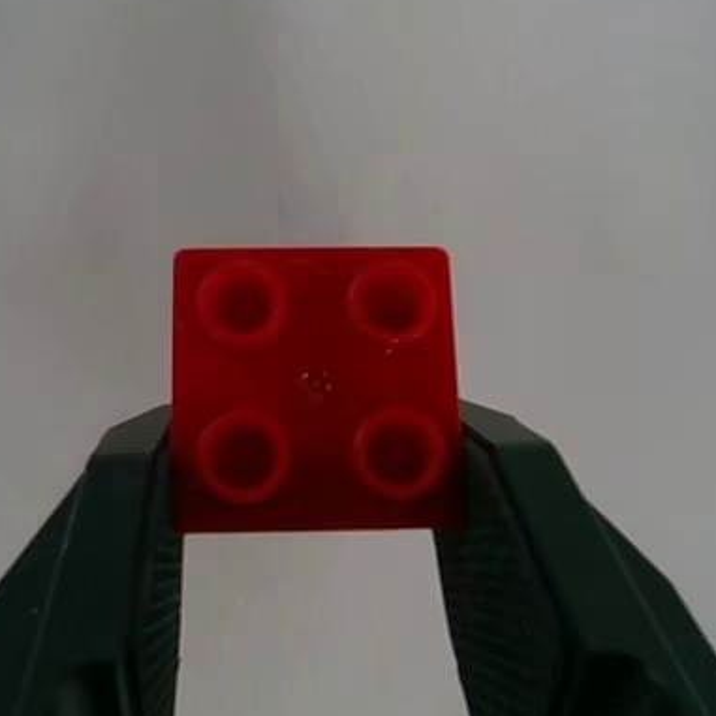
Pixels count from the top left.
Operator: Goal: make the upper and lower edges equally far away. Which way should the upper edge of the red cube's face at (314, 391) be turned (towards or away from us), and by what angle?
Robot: Turn it 2° towards us
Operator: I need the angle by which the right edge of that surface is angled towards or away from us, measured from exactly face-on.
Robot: 3° away
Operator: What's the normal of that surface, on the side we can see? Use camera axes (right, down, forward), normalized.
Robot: x=0.12, y=-0.07, z=-0.99
